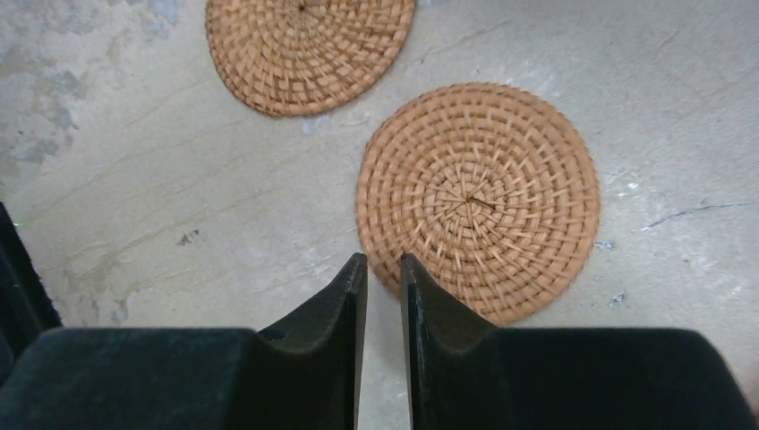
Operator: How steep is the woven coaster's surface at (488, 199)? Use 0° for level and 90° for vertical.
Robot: 1 degree
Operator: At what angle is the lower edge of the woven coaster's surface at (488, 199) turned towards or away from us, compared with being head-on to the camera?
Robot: 8 degrees towards
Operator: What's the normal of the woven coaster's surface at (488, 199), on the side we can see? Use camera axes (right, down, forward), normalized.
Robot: (-0.23, -0.09, -0.97)
